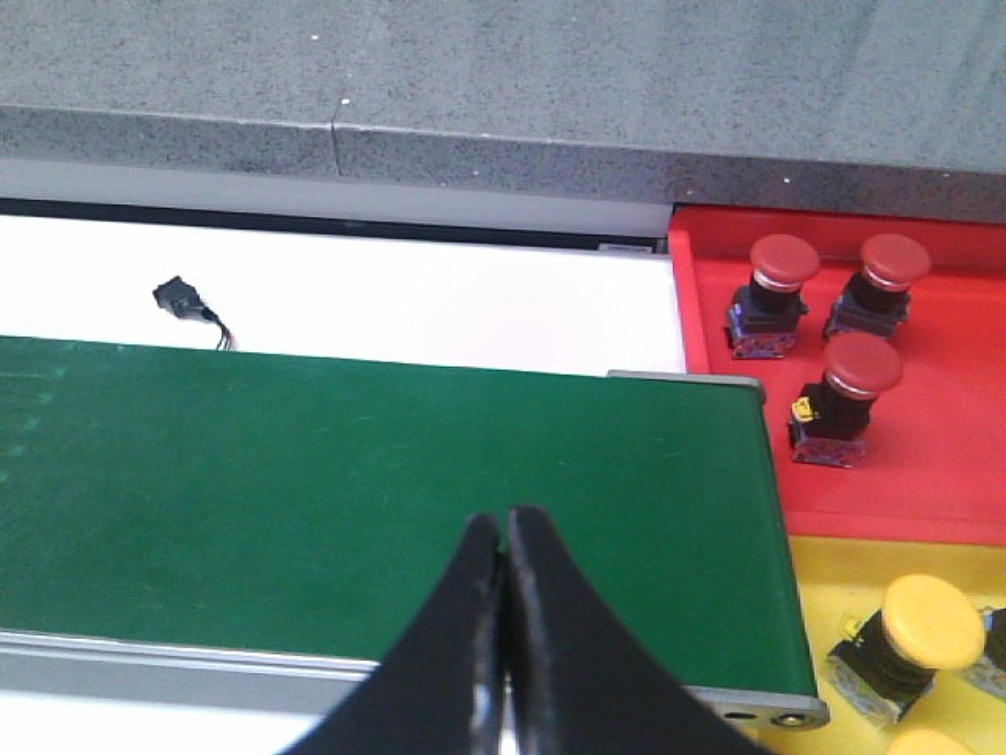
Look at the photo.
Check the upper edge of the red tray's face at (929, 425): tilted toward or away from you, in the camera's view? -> away
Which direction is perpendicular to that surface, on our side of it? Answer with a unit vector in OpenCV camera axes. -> x=0.04, y=-0.63, z=-0.77
